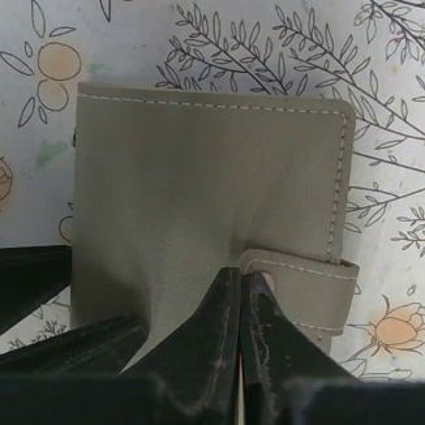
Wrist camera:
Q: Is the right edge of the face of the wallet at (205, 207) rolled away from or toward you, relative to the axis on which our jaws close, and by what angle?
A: Toward me by 4 deg.
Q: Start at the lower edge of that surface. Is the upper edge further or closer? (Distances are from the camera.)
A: Closer.
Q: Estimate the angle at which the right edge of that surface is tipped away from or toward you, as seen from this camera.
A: Toward me by 9 deg.
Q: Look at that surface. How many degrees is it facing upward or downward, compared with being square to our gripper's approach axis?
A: Upward by 36 deg.
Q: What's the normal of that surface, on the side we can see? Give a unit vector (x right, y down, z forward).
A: (-0.13, 0.24, -0.96)
